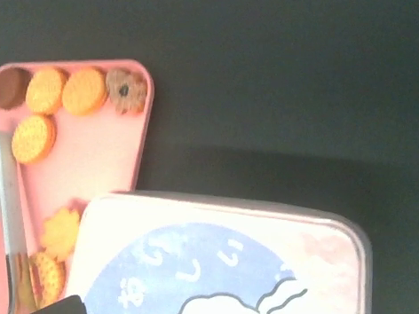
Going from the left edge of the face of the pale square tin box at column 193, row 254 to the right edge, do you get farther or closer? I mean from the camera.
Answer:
closer
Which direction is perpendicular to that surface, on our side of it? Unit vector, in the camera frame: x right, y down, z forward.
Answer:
x=-0.40, y=-0.14, z=-0.91
